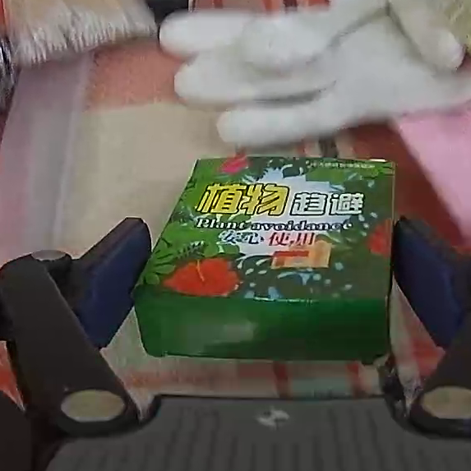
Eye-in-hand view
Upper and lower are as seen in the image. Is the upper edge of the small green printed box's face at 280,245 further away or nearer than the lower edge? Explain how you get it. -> Normal (right, down, forward): (-0.01, -0.80, -0.60)
Result: Further away
